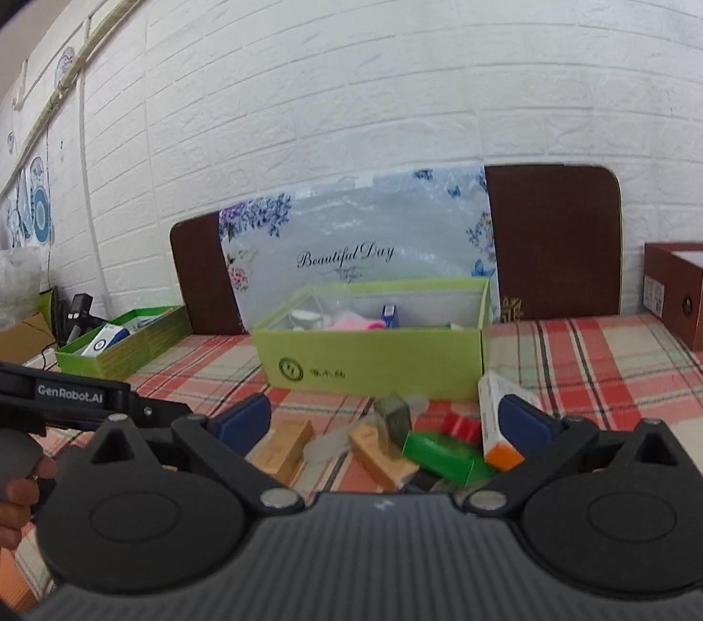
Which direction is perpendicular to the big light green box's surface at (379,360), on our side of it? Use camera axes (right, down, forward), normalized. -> [-0.38, 0.41, -0.83]
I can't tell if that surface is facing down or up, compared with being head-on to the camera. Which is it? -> Down.
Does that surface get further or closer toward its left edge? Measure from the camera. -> Further.
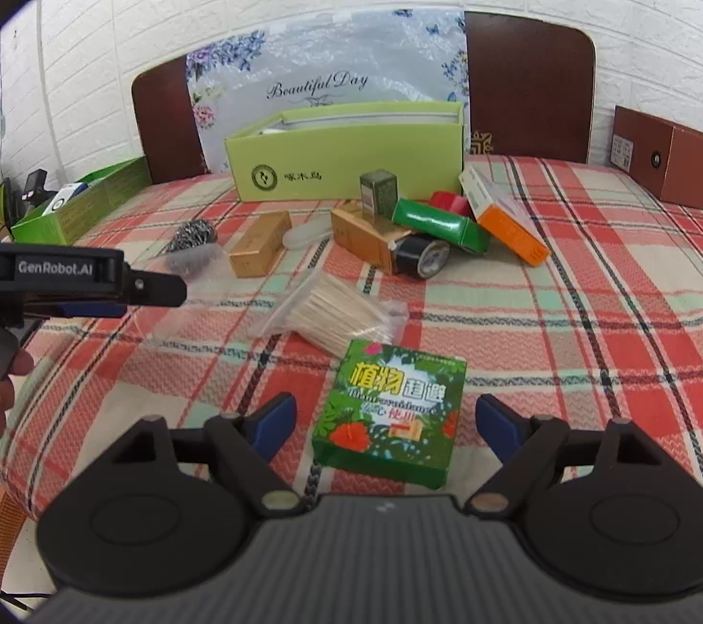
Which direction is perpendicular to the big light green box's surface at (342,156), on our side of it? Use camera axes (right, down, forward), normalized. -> [-0.26, 0.68, -0.69]
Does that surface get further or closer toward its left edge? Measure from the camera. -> Further.
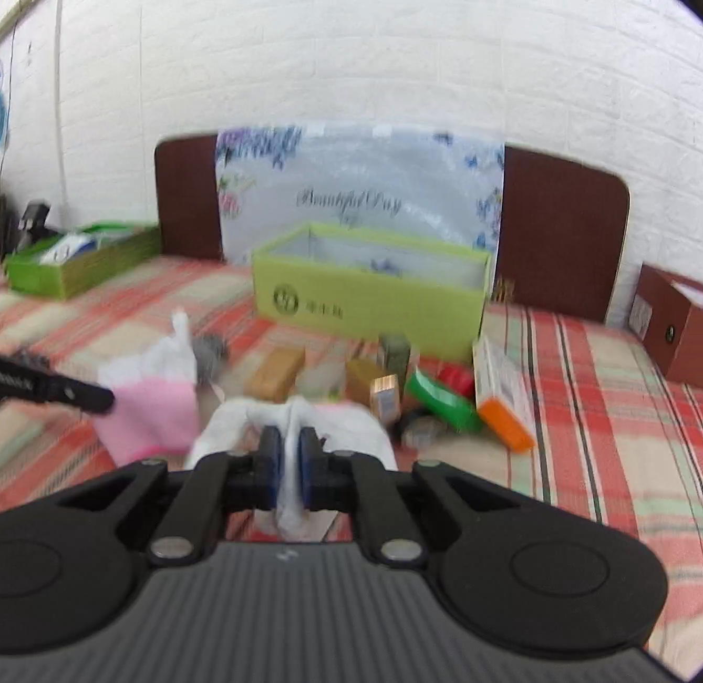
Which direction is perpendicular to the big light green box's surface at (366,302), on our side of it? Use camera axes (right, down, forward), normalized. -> [-0.37, 0.48, -0.80]
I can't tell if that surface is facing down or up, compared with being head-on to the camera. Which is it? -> Down.
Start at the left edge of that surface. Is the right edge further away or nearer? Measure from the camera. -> Nearer.
